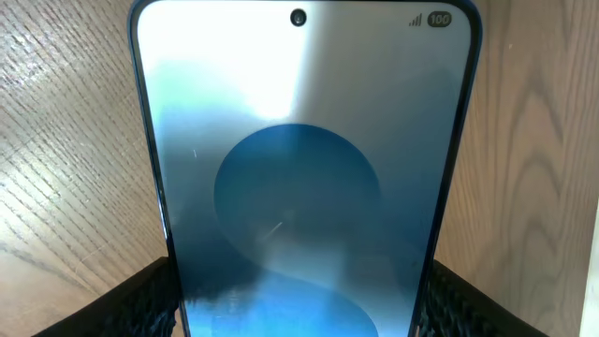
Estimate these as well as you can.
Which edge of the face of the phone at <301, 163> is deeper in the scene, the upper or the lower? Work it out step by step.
Normal (right, down, forward): x=-0.03, y=0.35, z=-0.93
Result: lower
